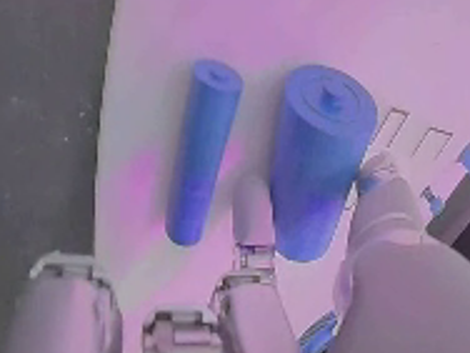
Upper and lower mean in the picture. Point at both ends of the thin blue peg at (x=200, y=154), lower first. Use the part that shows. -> (x=181, y=244) and (x=222, y=63)
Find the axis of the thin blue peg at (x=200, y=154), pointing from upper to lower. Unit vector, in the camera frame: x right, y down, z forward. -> [-0.28, 0.76, 0.58]
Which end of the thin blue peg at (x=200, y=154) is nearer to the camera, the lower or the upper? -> Upper
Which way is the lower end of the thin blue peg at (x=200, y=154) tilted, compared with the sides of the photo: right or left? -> Left
